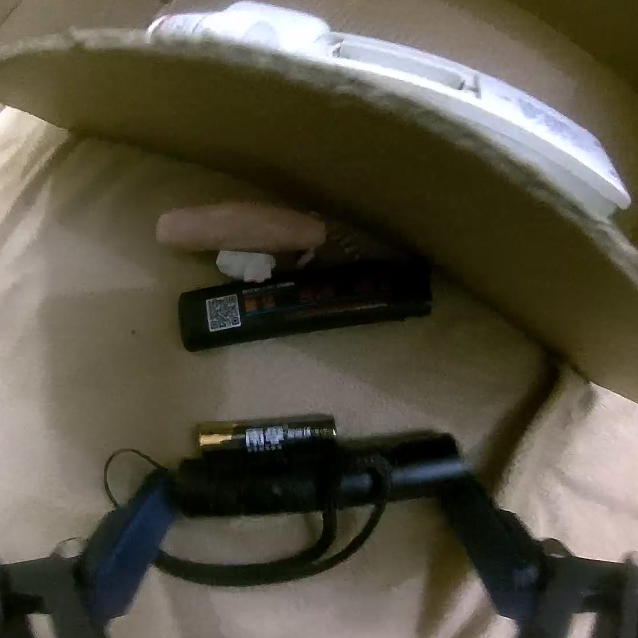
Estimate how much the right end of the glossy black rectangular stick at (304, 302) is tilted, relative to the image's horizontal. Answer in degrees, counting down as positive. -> -10
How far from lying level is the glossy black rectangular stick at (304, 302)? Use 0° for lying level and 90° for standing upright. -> 0°
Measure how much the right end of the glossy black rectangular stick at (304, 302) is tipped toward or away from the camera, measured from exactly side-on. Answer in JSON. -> {"direction": "away", "degrees": 3}
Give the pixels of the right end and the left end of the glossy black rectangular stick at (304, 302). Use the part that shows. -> (432, 282) and (178, 329)
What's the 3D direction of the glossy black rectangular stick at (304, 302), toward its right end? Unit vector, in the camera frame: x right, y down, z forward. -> x=0.98, y=-0.18, z=0.08
